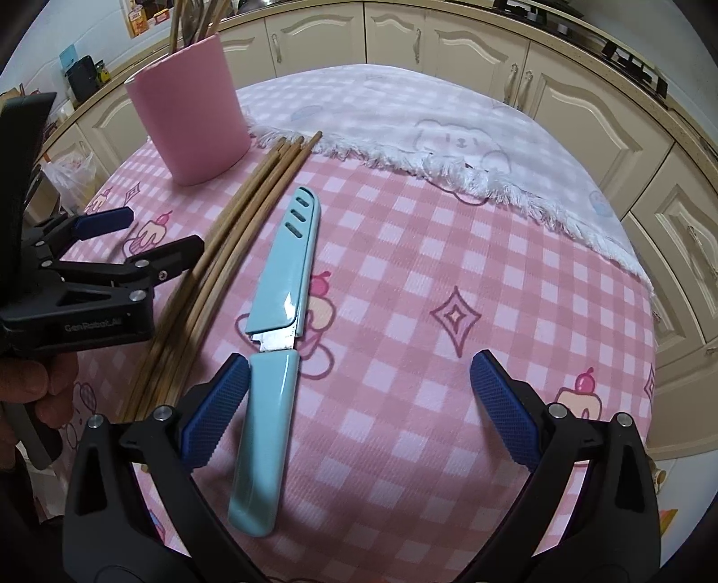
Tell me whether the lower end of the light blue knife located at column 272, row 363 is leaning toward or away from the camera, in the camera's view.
Toward the camera

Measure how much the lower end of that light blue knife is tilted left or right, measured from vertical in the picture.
8° left

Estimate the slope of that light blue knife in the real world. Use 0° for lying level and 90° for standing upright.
2°

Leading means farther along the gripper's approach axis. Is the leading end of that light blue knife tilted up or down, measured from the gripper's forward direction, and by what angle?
45° up

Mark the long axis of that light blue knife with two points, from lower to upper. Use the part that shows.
column 259, row 537 and column 308, row 187

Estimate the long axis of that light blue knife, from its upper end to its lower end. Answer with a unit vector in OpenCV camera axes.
[-0.05, 0.89, -0.45]

